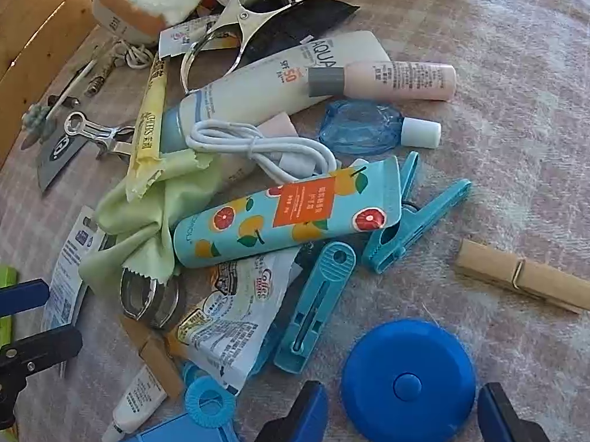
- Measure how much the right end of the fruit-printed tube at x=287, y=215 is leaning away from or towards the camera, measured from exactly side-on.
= towards by 19 degrees
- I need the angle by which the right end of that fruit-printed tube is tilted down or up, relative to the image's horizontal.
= up by 16 degrees
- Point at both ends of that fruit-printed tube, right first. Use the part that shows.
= x=402, y=186 and x=174, y=251
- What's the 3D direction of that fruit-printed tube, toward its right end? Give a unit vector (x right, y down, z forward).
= (0.93, -0.24, -0.28)
